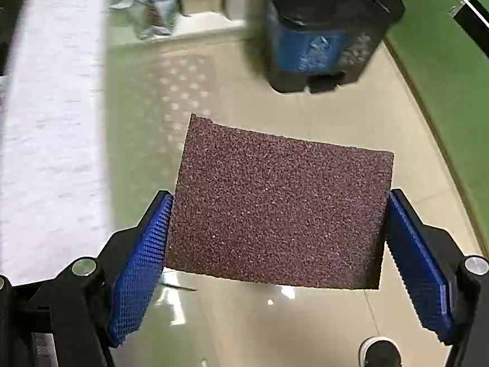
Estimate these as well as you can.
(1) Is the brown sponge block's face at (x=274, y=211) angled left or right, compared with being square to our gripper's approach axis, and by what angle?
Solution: 11° right.
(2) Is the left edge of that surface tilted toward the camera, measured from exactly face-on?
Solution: Yes.
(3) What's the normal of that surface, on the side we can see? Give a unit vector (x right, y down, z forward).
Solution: x=0.07, y=-0.05, z=-1.00
